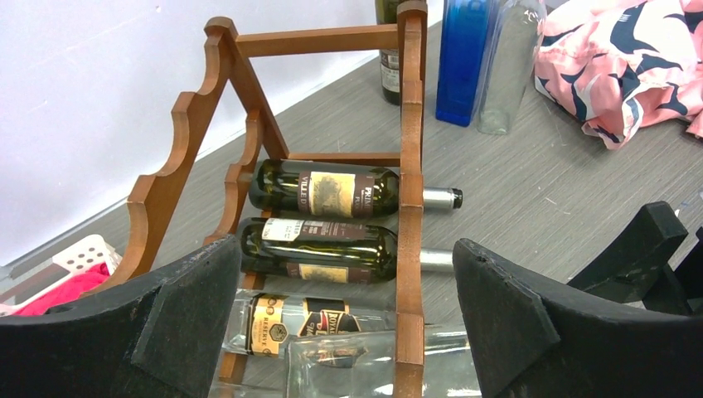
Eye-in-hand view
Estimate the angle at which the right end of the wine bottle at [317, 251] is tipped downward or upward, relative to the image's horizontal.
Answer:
5 degrees down.
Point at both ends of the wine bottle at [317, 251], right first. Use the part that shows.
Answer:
[397, 258] and [235, 244]
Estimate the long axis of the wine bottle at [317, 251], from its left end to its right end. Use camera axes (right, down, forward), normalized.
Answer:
x=1.00, y=0.08, z=-0.06
